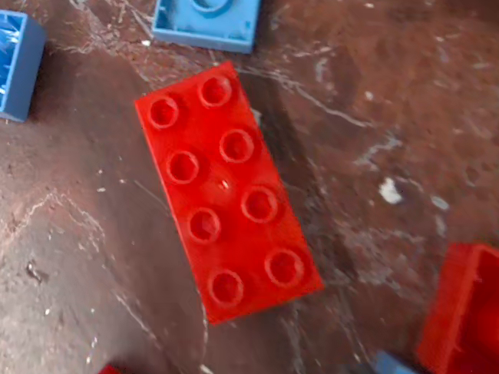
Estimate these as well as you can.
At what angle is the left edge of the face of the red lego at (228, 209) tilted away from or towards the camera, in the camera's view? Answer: 0°
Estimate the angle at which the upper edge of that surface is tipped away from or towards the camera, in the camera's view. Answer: away by 2°
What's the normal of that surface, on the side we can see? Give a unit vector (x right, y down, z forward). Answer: (0.04, -0.08, -1.00)
